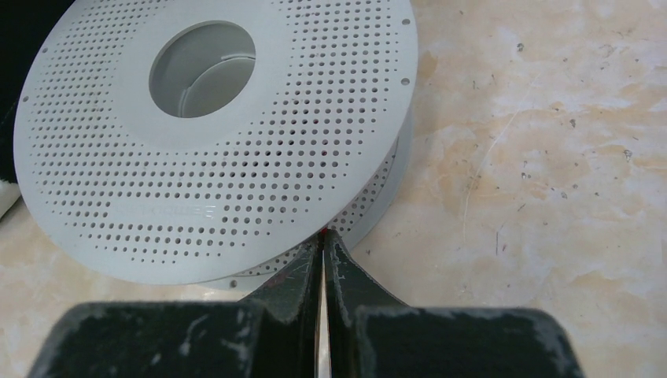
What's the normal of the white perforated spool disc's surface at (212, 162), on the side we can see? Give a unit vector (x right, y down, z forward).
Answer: (-0.15, -0.34, -0.93)
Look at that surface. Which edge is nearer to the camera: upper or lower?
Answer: the lower edge
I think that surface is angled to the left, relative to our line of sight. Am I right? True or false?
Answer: true
